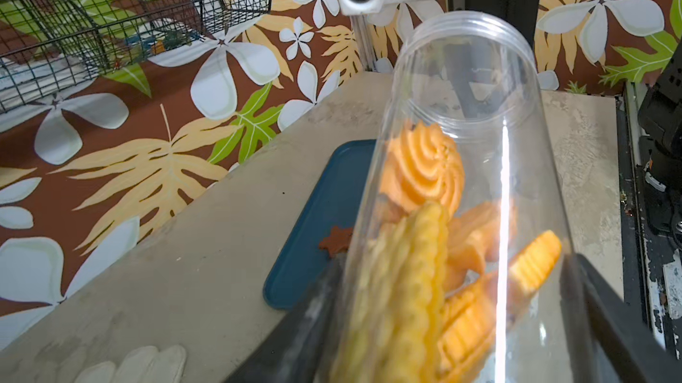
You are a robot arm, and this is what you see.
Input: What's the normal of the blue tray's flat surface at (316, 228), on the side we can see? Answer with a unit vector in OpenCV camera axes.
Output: [-0.28, -0.71, -0.65]
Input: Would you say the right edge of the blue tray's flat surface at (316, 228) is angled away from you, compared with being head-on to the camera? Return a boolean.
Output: False
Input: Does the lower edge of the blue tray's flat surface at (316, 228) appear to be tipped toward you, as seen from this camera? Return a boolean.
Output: True
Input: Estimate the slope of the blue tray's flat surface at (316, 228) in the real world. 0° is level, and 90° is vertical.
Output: 1 degree
